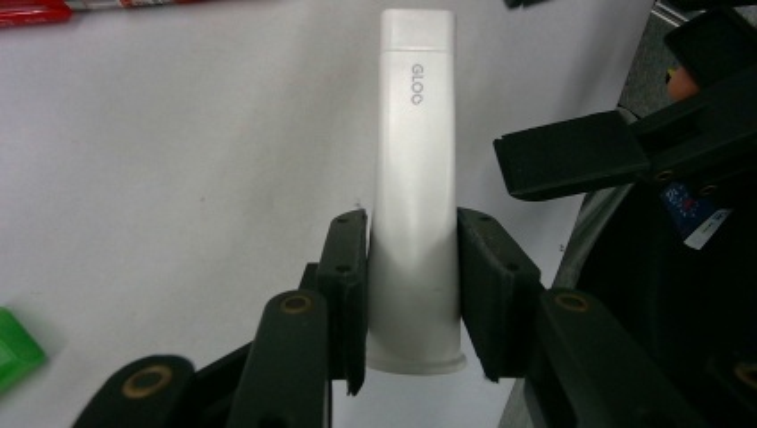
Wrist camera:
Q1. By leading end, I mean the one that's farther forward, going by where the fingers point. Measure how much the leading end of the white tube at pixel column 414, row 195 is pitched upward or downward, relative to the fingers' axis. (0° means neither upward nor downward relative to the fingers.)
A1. 66 degrees upward

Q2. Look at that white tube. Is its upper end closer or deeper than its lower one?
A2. Deeper

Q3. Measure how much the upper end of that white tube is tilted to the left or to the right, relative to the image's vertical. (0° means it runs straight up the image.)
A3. 1 degree to the right

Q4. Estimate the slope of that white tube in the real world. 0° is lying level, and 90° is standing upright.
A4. 1 degree

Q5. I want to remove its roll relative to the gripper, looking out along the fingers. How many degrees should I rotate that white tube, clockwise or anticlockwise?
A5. Turn it 2 degrees anticlockwise

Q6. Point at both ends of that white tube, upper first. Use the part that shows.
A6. column 418, row 10 and column 410, row 373

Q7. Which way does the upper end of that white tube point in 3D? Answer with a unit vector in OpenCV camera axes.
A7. x=0.03, y=-0.99, z=0.12

